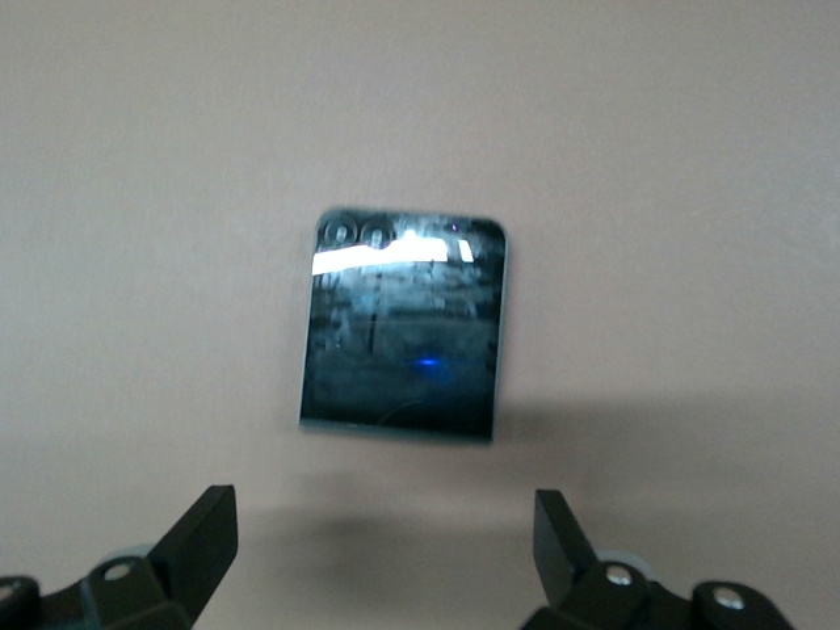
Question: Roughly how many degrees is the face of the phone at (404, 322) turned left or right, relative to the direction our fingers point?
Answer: 2 degrees left

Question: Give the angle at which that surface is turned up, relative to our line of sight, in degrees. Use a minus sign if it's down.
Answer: 1

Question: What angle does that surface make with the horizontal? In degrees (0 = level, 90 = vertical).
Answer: 1 degree

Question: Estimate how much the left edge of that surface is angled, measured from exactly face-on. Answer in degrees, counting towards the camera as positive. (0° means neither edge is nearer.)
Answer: -4

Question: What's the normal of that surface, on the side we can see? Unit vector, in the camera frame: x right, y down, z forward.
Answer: [-0.04, -0.03, -1.00]

